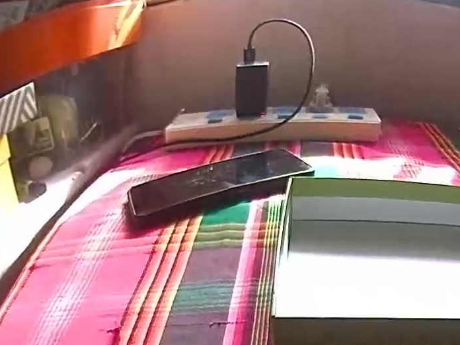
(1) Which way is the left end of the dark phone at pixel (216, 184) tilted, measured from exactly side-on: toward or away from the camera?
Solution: Toward the camera
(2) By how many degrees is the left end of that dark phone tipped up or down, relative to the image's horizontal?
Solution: 16 deg down
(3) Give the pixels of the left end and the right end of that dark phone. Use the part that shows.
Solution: (125, 215) and (310, 162)
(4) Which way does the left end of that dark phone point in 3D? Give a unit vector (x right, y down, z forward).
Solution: (-0.93, 0.21, -0.30)
